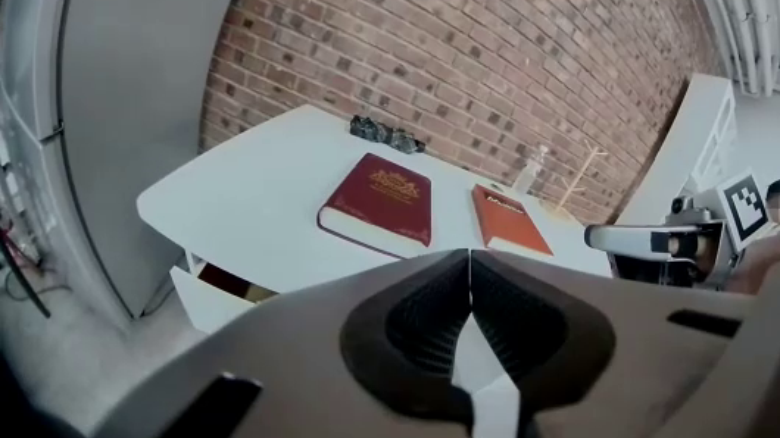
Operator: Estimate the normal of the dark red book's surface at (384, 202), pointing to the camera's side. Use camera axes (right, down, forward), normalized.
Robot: [0.33, -0.73, -0.60]
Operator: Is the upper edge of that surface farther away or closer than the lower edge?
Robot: farther away
